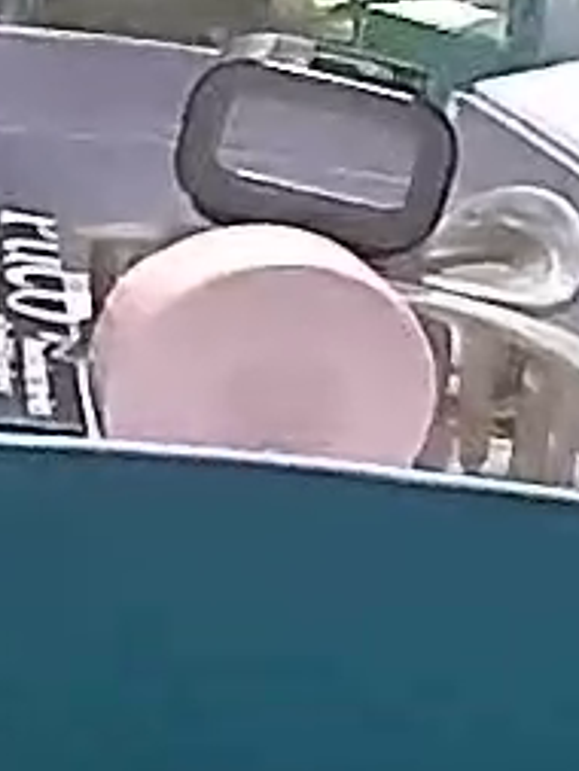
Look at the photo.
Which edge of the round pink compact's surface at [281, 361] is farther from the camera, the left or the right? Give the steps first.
Normal (right, down, forward): [0.30, 0.33, -0.90]
Result: Right
